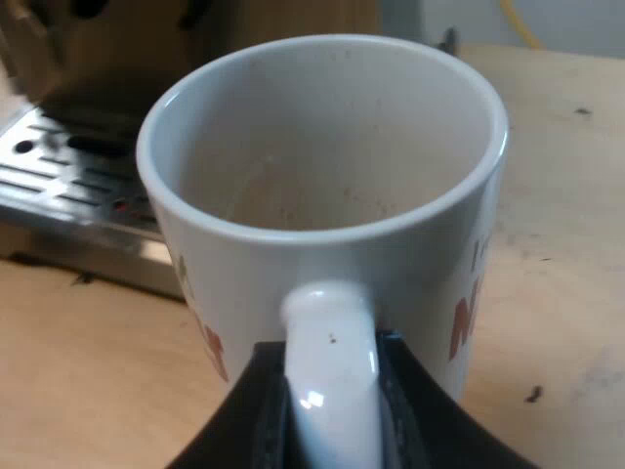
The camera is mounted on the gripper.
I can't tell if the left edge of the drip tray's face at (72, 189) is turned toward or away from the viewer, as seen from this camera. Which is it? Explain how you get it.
Normal (right, down, forward): (-0.08, -0.69, -0.72)
Result: away from the viewer

